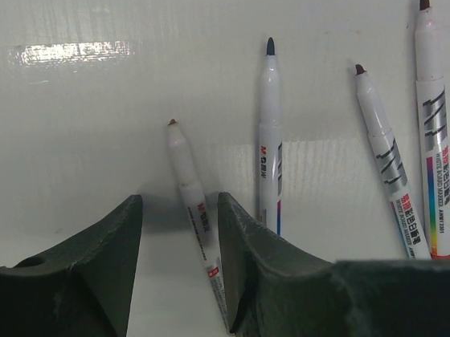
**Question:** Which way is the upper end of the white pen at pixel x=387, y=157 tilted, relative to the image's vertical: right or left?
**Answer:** left

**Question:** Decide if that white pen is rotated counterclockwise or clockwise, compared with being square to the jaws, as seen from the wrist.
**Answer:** counterclockwise

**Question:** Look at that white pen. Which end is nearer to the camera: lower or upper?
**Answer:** upper

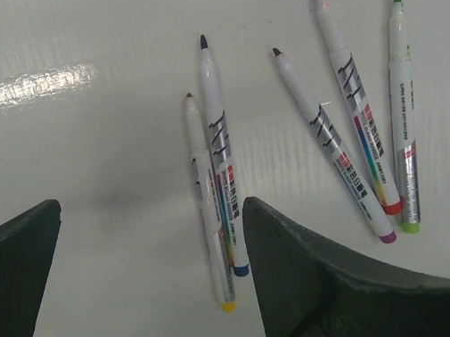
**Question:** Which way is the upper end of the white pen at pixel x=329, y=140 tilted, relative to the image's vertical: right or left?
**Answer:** left

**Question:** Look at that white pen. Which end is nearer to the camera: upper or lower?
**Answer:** upper

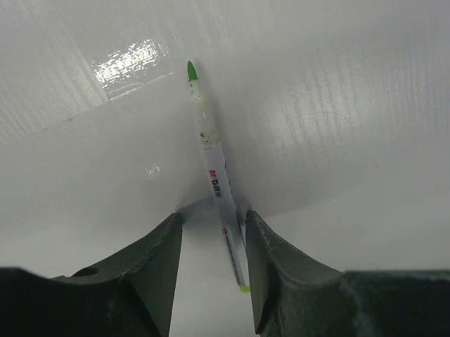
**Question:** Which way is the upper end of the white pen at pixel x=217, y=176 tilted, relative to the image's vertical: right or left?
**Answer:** left

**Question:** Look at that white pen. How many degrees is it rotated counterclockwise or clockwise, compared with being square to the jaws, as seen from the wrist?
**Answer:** 13° counterclockwise

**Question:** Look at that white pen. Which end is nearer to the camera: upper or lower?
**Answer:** upper

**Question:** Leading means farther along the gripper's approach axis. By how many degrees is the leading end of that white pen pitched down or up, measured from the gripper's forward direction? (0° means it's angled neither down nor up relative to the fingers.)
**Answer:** 69° up

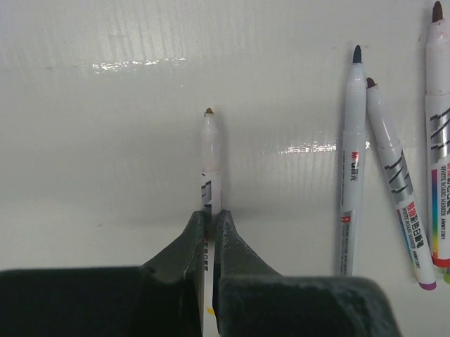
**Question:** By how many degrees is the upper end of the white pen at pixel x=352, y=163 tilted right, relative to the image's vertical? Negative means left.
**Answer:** 3

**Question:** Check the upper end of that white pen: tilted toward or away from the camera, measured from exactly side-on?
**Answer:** toward

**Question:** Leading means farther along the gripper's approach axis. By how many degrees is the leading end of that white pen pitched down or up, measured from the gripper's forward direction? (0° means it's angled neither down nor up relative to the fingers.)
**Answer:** 63° up

